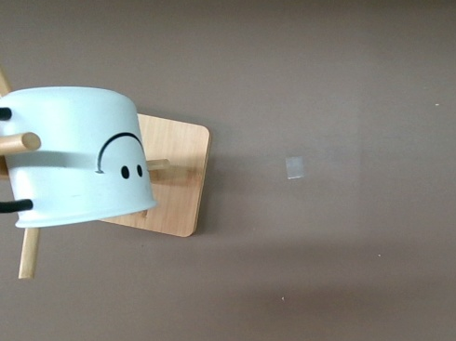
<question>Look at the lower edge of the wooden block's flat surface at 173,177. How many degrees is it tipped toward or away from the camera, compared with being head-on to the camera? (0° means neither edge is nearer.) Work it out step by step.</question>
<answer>Normal (right, down, forward): x=-0.22, y=-0.04, z=-0.97
Result: Toward the camera by 1°.</answer>
